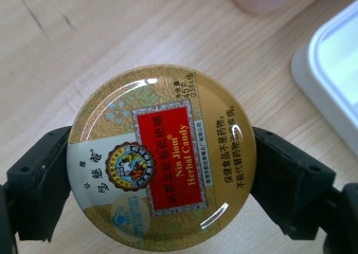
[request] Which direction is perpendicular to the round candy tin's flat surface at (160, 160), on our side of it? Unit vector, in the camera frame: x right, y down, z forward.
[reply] (0.17, 0.04, -0.98)
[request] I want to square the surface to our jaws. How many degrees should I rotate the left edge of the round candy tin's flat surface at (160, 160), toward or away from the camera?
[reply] Turn it 1° toward the camera.
